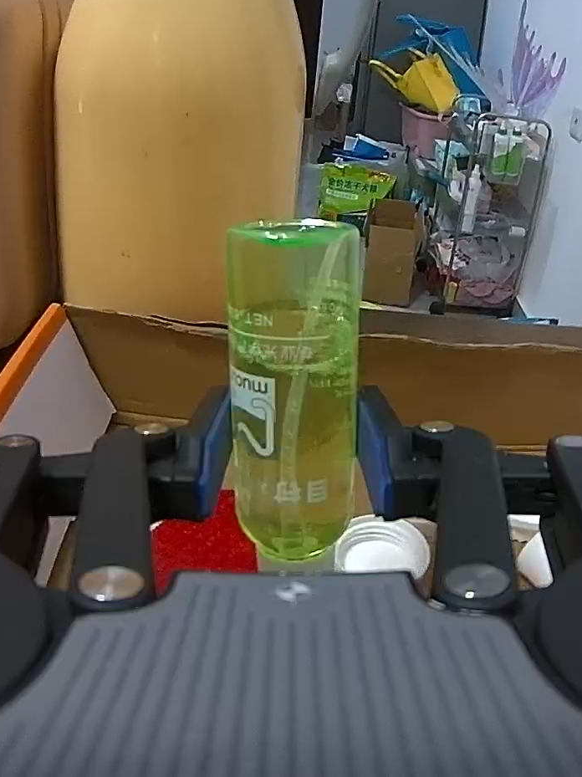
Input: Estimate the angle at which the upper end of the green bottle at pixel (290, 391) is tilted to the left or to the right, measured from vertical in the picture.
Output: 1 deg left
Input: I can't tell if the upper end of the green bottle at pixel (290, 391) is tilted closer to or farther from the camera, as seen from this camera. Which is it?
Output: closer
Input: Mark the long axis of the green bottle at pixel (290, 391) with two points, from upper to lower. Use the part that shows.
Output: (287, 220) and (294, 561)
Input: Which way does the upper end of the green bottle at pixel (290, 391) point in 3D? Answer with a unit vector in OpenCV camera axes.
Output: x=-0.02, y=-0.94, z=-0.35
